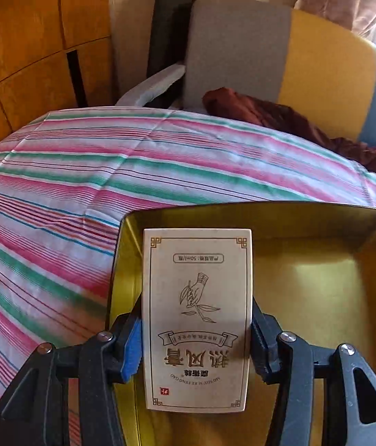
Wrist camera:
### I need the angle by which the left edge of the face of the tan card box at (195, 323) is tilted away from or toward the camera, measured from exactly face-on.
2 degrees away from the camera

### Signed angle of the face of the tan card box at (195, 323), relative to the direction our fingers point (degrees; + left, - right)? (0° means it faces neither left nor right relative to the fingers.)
3

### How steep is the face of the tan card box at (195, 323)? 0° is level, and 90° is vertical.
12 degrees

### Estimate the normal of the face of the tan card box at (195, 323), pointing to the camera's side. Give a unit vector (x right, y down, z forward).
(-0.07, -0.41, -0.91)

